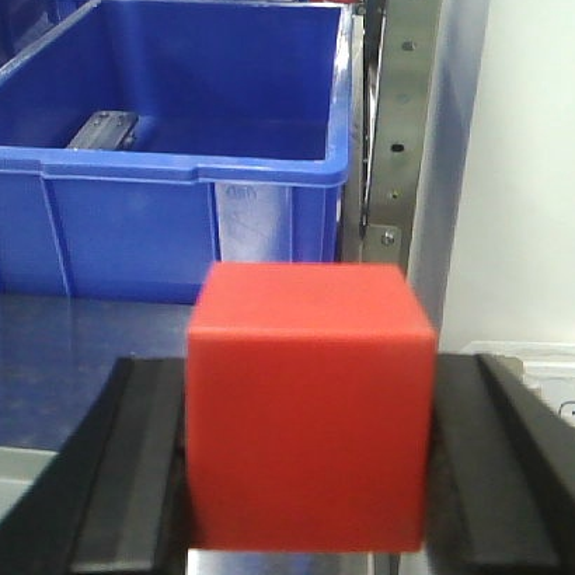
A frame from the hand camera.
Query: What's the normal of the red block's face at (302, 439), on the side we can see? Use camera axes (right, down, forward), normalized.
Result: [0.07, 0.49, -0.87]
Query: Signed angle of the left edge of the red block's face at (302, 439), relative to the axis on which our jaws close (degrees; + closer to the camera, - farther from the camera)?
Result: 4
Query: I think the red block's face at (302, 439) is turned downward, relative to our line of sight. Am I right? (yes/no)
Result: yes
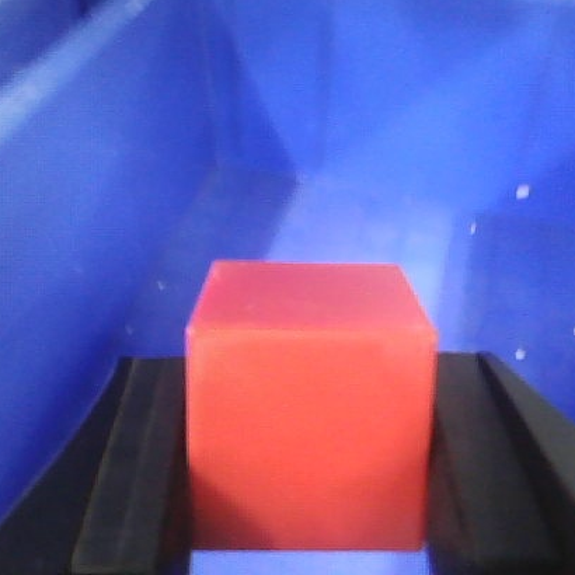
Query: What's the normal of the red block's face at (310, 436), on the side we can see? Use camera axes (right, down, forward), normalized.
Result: [0.07, 0.40, -0.92]
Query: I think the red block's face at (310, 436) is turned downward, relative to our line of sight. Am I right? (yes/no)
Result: yes
